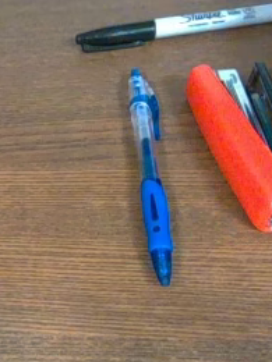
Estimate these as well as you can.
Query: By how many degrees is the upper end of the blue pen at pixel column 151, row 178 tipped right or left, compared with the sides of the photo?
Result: 7° left
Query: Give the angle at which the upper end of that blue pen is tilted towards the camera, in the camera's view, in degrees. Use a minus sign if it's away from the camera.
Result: -42
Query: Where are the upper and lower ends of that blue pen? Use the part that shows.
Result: column 138, row 67 and column 163, row 286
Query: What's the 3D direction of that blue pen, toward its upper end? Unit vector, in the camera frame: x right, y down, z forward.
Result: x=-0.08, y=-0.77, z=0.63
